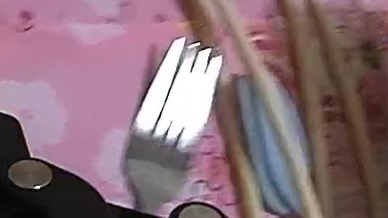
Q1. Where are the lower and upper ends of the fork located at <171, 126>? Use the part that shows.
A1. <139, 210> and <198, 41>

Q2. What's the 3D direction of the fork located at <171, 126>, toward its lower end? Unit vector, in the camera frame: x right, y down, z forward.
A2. [-0.24, 0.82, -0.52]

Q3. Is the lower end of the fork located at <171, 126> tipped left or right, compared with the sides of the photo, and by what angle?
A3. 19 deg left

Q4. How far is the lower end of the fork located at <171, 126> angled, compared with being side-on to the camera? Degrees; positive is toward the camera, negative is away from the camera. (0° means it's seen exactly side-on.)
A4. 30

